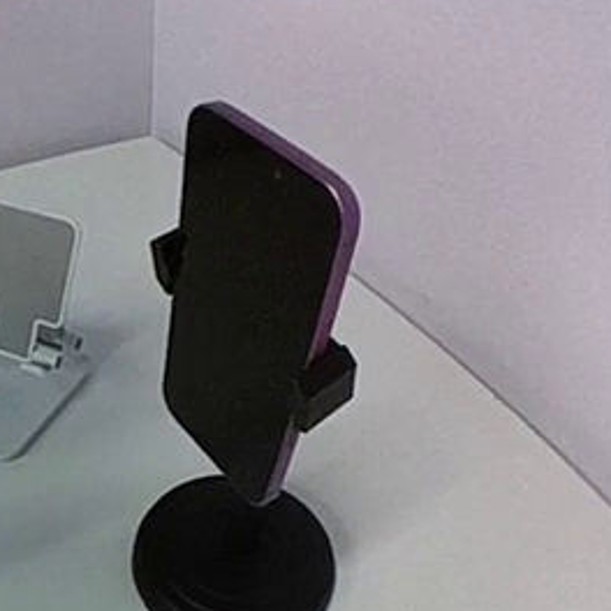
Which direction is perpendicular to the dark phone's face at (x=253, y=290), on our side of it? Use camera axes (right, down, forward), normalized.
(-0.73, 0.30, -0.62)

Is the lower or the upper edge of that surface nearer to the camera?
The upper edge.

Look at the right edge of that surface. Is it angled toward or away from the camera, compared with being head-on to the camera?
Toward the camera.

